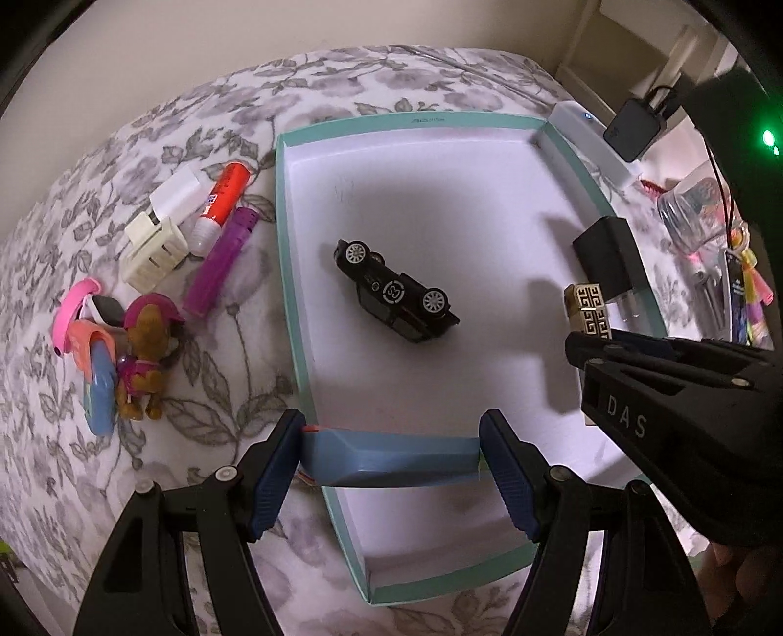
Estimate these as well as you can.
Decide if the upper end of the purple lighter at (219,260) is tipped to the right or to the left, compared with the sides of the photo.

right

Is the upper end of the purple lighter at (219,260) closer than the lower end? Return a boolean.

false

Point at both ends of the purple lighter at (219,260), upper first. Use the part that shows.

(251,209) and (192,314)

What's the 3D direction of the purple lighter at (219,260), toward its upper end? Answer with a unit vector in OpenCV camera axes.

x=0.36, y=-0.89, z=0.28

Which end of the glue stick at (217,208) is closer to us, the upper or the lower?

lower

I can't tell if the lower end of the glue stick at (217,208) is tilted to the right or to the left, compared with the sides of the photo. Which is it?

left

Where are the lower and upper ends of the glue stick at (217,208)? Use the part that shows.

(195,255) and (242,164)

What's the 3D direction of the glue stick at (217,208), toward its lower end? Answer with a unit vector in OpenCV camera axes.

x=-0.27, y=0.94, z=-0.20

